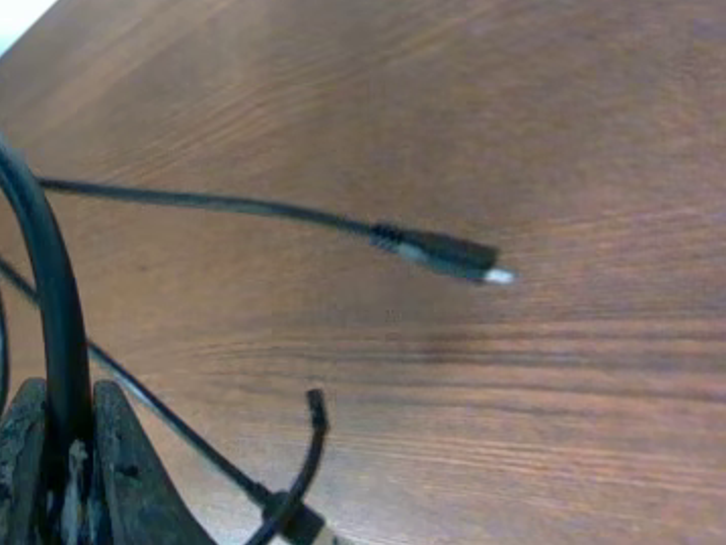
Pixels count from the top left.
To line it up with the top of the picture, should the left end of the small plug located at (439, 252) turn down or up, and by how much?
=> Turn it down by 16 degrees
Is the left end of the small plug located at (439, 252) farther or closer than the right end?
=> Farther
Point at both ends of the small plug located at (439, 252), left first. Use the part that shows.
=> (370, 232) and (515, 274)
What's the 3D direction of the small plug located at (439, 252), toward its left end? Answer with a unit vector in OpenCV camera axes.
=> x=-0.77, y=-0.28, z=0.57
